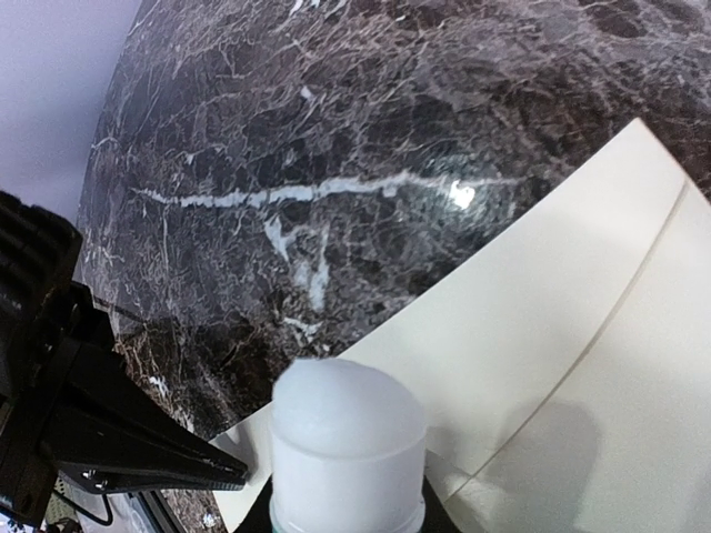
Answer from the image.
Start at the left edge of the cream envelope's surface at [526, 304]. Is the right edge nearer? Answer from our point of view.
Yes.

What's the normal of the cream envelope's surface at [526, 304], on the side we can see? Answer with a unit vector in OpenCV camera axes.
(-0.63, -0.06, -0.78)

